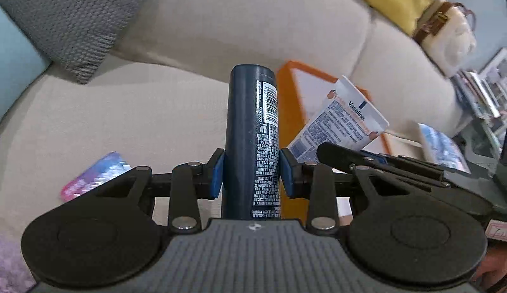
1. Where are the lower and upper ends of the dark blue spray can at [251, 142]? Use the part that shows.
[249, 220] and [254, 64]
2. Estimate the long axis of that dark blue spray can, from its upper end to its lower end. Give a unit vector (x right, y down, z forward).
(-0.02, 0.97, -0.23)
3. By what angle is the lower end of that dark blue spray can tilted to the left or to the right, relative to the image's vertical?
2° left
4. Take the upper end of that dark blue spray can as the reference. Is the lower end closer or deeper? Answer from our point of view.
closer
